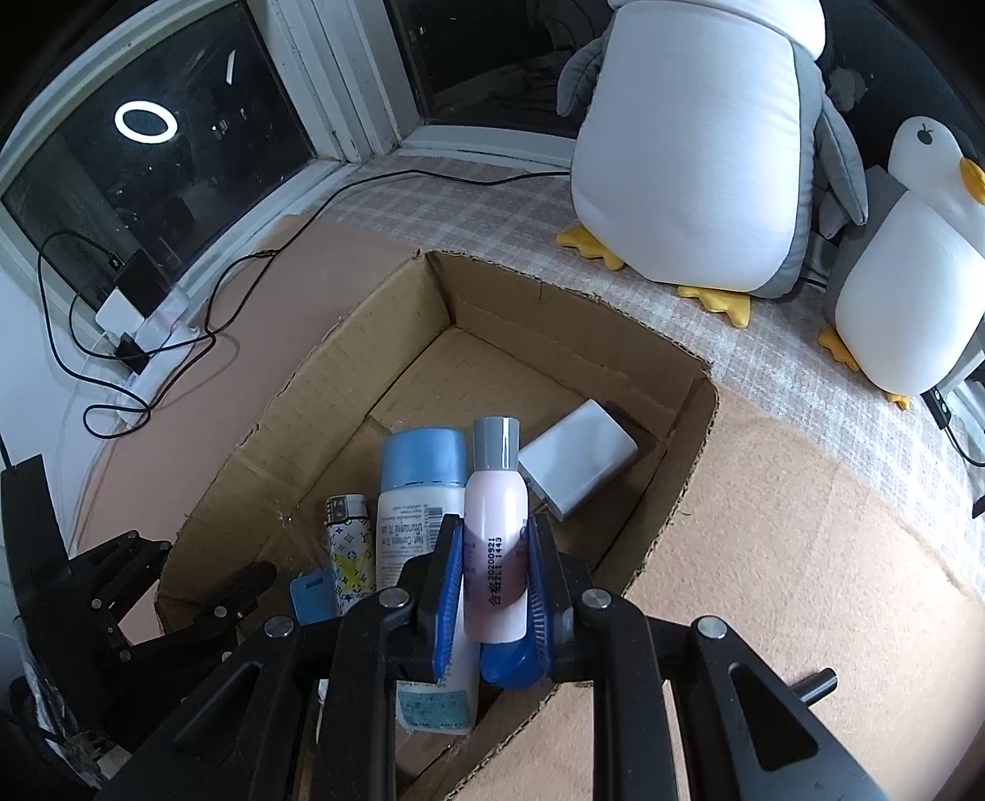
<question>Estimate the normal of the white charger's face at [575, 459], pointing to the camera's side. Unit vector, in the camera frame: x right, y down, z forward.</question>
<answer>[-0.13, -0.47, -0.87]</answer>
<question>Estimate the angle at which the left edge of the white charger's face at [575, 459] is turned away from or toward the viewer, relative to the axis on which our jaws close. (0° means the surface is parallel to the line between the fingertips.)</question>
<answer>away by 7°</answer>
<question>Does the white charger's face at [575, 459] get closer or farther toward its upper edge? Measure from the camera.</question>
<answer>farther</answer>
